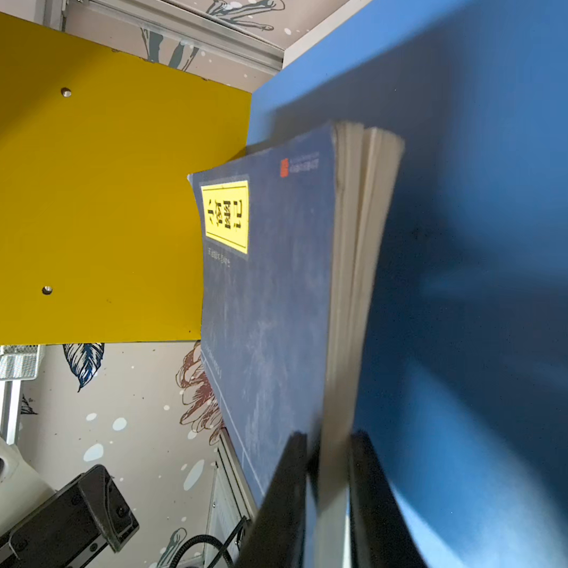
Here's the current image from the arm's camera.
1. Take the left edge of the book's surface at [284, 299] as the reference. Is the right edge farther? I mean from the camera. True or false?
false
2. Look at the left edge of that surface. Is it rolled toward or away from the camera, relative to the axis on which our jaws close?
away from the camera
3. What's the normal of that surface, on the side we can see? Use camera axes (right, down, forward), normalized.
(-0.94, 0.04, -0.35)
